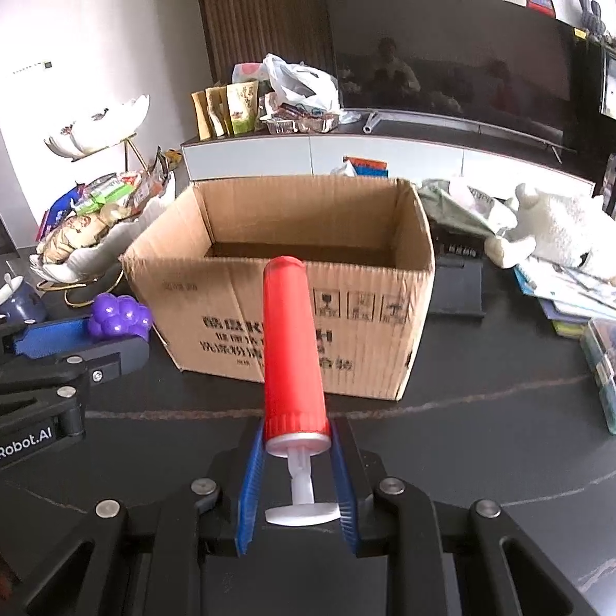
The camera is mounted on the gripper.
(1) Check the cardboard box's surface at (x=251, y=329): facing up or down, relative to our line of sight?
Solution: down
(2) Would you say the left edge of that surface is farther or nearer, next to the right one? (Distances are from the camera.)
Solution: farther
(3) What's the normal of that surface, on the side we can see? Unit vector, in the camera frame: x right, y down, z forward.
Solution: (-0.21, 0.70, -0.68)
